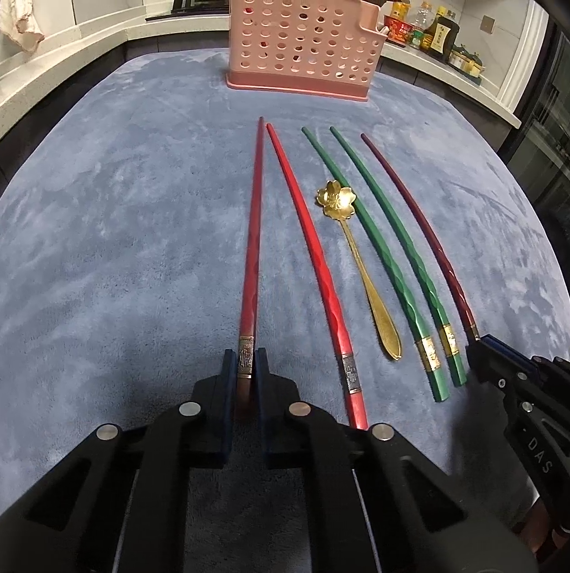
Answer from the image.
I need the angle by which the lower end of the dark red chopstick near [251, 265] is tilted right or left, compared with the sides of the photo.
left by 4°
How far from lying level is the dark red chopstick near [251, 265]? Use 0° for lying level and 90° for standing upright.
0°
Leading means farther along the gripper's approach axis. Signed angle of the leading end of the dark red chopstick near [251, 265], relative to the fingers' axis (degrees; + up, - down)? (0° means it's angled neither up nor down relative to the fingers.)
49
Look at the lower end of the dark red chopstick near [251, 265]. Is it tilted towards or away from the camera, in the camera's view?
towards the camera
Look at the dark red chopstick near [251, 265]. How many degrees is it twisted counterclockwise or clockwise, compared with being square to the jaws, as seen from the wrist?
clockwise by 5°
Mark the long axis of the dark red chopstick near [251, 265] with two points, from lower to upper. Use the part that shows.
[241, 414] and [260, 117]
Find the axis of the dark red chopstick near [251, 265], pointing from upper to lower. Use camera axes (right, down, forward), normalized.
x=0.00, y=0.90, z=-0.45
